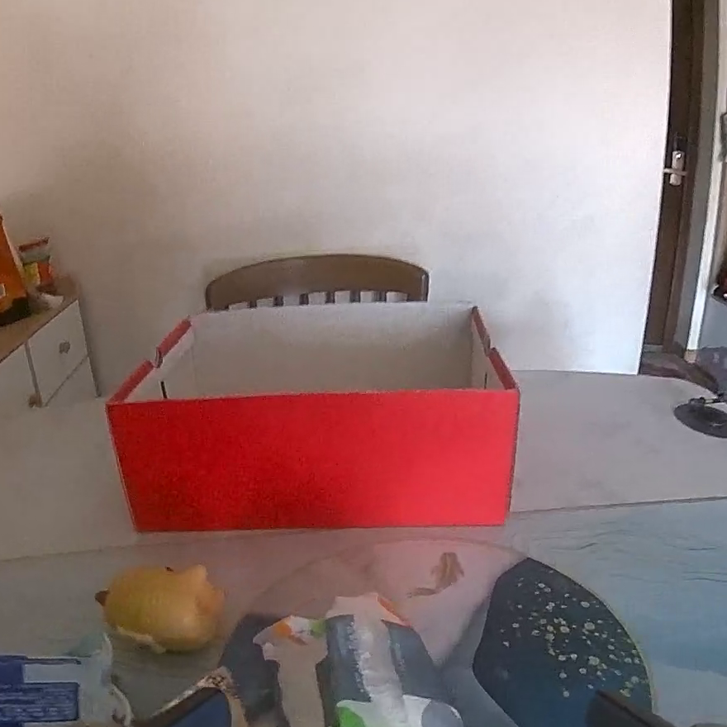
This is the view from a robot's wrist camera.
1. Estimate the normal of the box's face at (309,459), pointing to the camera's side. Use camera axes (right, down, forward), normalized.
(-0.03, 0.36, -0.93)
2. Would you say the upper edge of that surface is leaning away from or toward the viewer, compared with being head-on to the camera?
Toward.
